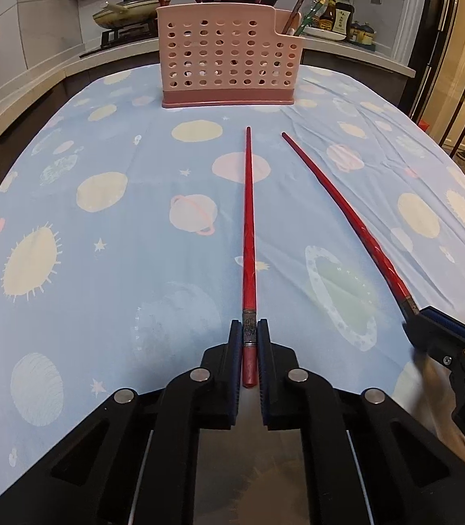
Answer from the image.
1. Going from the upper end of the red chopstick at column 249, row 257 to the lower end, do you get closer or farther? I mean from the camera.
Closer.
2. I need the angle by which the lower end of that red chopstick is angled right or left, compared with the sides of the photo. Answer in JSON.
{"direction": "none", "degrees": 0}
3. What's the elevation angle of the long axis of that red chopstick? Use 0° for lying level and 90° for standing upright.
2 degrees.
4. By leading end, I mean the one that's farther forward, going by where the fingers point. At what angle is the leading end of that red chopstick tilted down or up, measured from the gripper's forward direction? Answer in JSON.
{"direction": "up", "degrees": 41}
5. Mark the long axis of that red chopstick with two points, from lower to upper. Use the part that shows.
column 249, row 387 and column 248, row 127
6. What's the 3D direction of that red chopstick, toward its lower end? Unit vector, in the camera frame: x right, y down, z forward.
x=-0.03, y=0.83, z=-0.55
